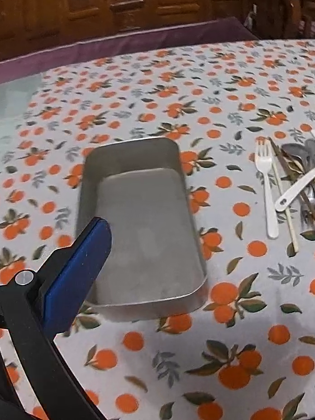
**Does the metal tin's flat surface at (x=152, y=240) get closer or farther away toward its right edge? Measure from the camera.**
Closer

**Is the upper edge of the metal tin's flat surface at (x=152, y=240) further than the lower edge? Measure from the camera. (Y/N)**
Y

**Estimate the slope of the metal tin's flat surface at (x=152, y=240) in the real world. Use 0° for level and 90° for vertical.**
1 degree

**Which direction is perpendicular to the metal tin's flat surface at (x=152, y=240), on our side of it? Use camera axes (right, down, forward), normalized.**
[-0.15, -0.58, -0.80]

